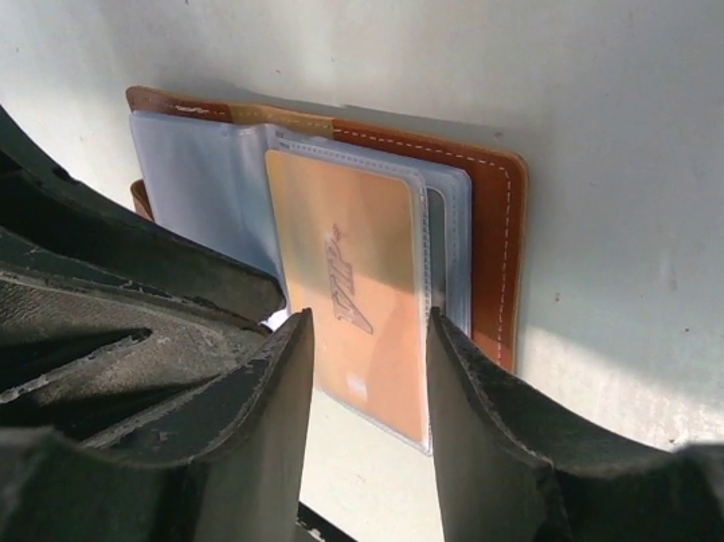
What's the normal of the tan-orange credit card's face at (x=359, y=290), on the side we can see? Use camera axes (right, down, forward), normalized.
x=-0.64, y=0.42, z=-0.64
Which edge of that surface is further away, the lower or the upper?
The lower edge
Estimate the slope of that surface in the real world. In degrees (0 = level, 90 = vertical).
1°
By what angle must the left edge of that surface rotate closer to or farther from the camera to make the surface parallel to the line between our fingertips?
Turn it closer to the camera by 39°
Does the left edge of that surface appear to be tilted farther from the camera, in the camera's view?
Yes
